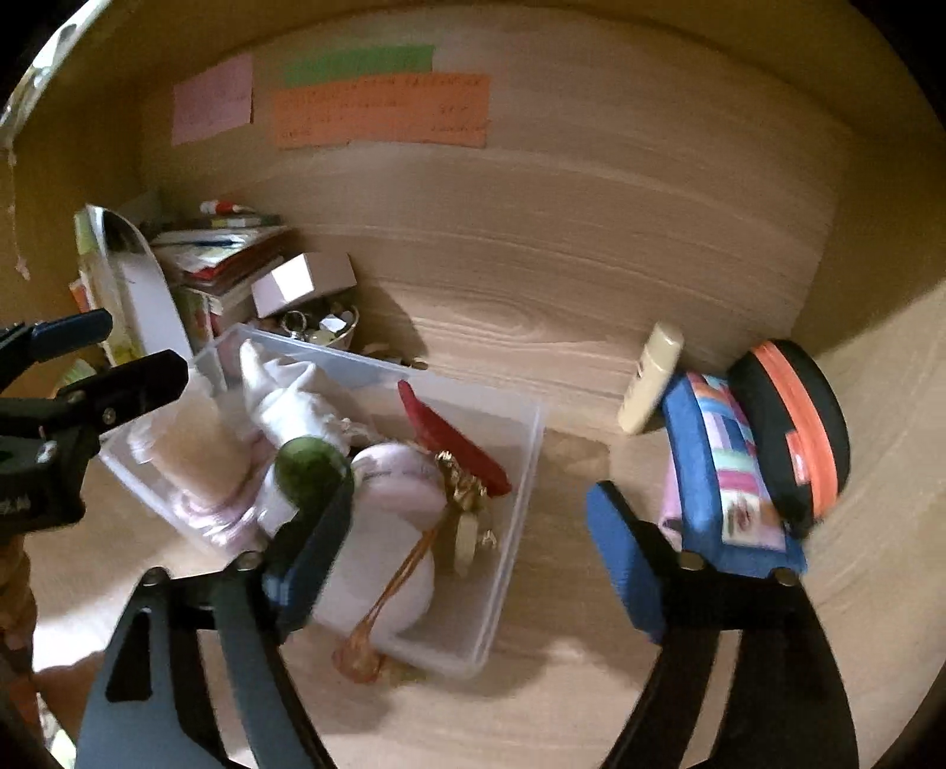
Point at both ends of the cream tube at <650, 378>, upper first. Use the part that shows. <672, 324> and <625, 432>
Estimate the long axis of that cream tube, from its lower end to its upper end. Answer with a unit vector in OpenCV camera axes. (0.07, -0.78, -0.62)
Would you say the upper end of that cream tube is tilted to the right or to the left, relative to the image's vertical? Right.
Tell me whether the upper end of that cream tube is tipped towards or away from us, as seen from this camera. Towards.
